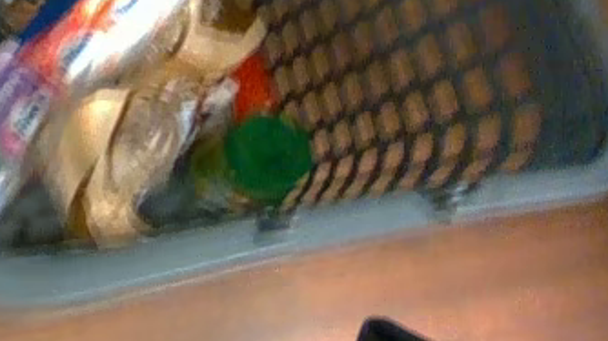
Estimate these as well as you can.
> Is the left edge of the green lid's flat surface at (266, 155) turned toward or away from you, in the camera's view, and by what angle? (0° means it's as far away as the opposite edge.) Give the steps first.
Normal (right, down, forward): [0.52, -0.31, -0.79]
Result: 30° toward
